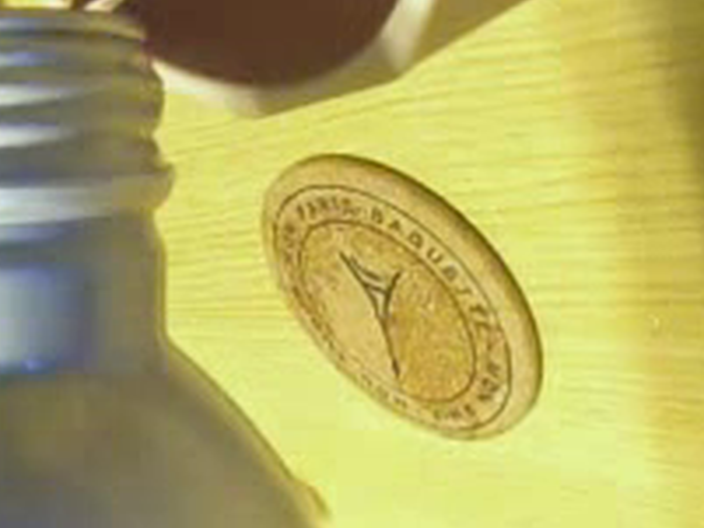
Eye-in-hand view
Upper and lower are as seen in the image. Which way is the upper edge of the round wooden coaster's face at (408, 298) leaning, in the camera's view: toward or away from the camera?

Toward

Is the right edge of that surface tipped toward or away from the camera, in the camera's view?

Toward

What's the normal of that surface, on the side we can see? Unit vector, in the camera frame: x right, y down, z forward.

(-0.65, 0.52, -0.55)

